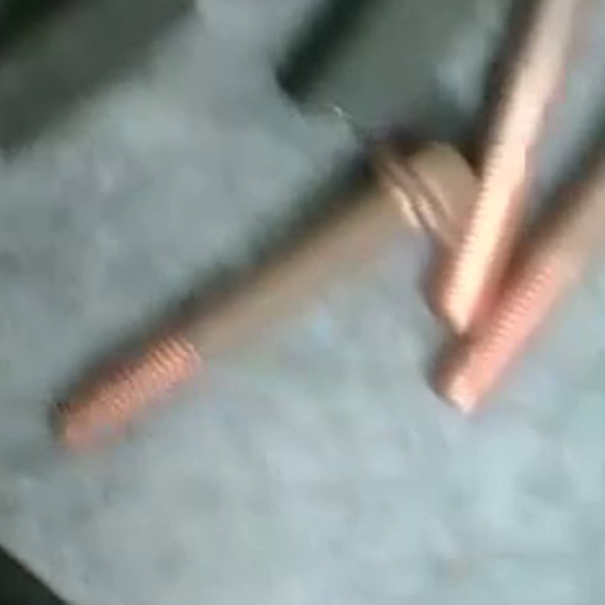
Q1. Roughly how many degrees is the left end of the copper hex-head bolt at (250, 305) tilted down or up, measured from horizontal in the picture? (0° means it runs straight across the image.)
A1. 34° down.

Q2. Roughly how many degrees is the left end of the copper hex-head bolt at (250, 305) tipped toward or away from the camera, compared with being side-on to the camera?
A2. 3° away from the camera.

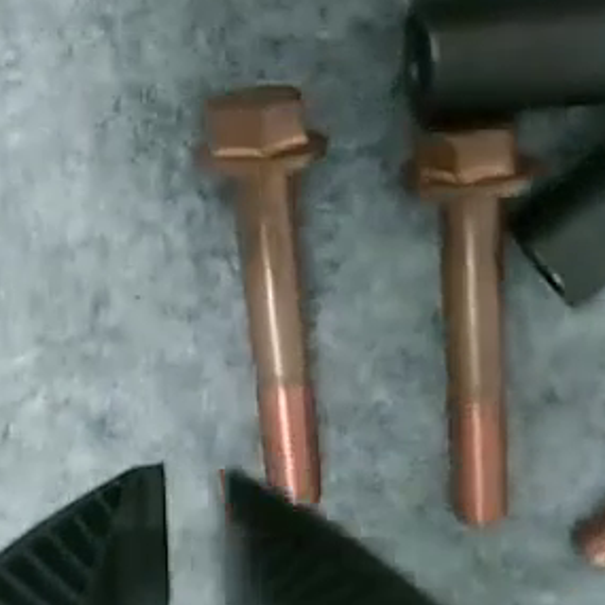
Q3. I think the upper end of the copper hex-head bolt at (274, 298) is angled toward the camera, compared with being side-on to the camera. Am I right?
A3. Yes.

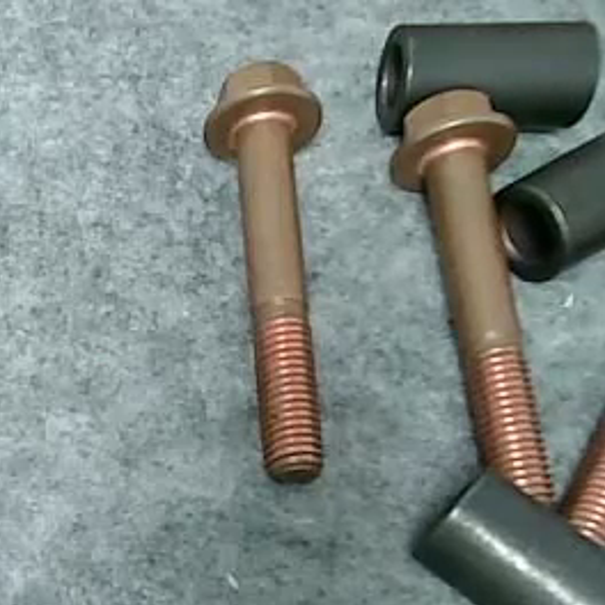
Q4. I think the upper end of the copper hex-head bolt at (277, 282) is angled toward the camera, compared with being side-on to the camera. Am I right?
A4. No.

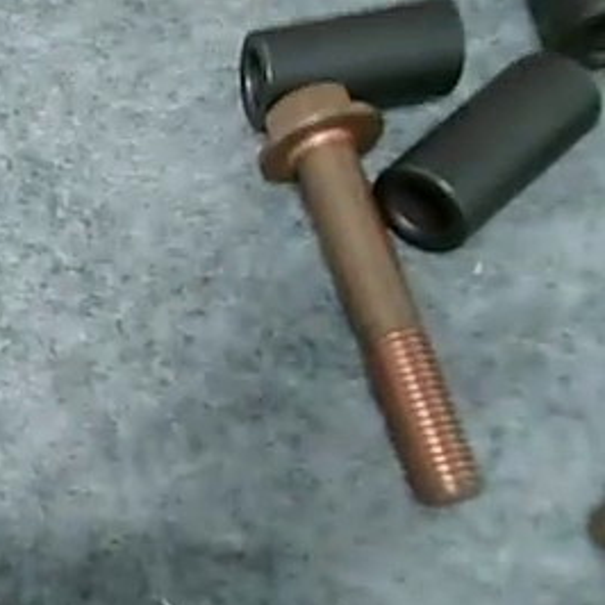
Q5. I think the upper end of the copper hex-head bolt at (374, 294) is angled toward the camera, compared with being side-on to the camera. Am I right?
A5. No.

